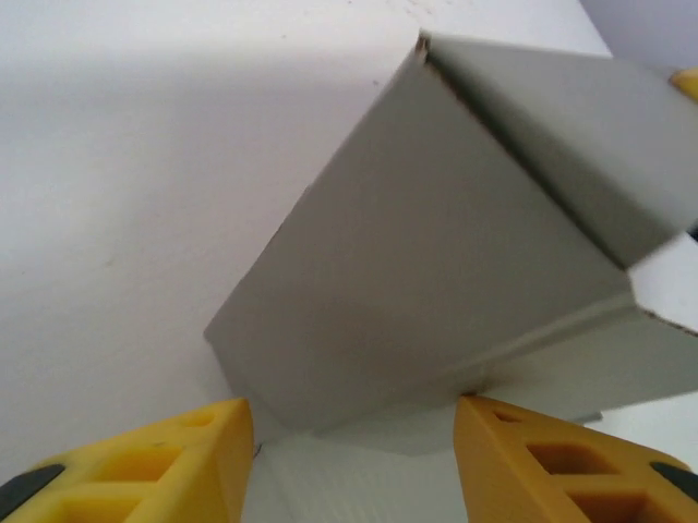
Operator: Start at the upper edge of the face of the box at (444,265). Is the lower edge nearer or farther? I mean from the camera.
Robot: Farther
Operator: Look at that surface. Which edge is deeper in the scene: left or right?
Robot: Left
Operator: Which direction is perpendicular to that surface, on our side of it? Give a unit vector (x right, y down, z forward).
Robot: (-0.54, 0.48, -0.69)
